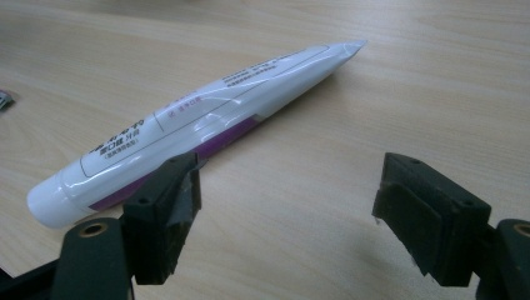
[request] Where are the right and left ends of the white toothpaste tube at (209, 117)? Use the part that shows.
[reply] (362, 36) and (32, 213)
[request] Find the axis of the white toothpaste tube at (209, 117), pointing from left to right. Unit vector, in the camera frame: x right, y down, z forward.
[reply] x=0.87, y=-0.49, z=0.11
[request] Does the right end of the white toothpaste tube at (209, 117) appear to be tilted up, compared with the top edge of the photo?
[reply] Yes.
